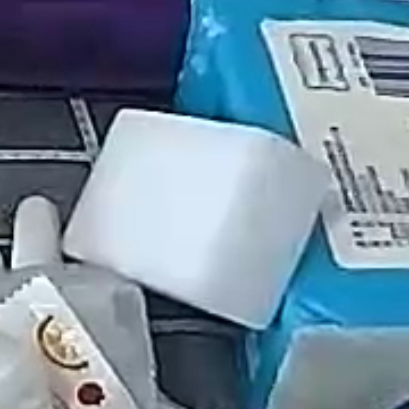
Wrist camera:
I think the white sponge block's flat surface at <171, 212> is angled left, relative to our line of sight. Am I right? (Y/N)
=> Y
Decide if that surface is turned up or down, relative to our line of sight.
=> Up.
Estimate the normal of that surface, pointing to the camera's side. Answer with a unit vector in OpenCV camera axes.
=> x=-0.71, y=-0.38, z=-0.60
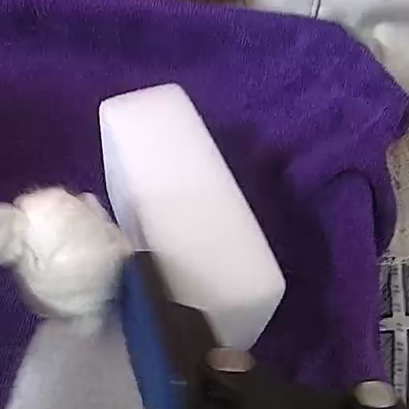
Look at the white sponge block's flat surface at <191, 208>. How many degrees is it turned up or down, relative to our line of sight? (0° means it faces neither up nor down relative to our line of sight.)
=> Up by 28 degrees.
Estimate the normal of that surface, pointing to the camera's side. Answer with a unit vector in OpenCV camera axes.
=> x=-0.03, y=-0.48, z=-0.88
